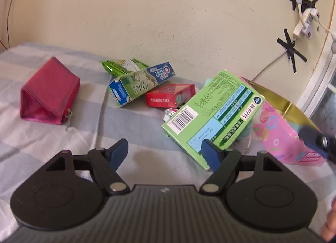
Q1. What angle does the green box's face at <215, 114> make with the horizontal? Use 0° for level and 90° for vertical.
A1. 45°

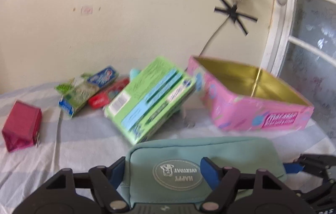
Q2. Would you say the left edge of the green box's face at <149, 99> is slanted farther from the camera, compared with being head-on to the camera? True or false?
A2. true

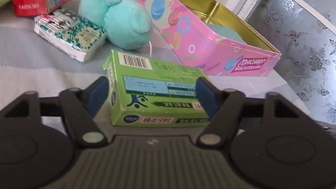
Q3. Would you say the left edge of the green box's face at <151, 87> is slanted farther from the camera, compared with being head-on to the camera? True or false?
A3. false

